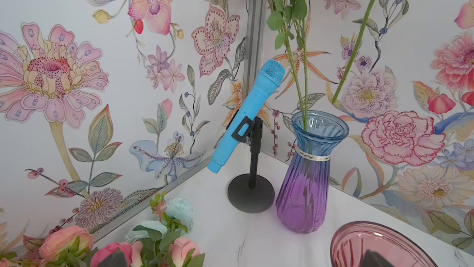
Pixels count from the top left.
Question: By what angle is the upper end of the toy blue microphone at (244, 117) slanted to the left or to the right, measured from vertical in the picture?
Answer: To the right by 32 deg.

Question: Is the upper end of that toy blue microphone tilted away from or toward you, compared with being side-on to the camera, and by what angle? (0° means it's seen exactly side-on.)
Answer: Toward me by 6 deg.

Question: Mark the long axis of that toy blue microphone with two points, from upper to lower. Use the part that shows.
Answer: (278, 62) and (211, 171)

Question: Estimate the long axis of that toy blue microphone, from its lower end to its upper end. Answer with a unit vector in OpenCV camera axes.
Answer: [0.54, -0.82, -0.17]

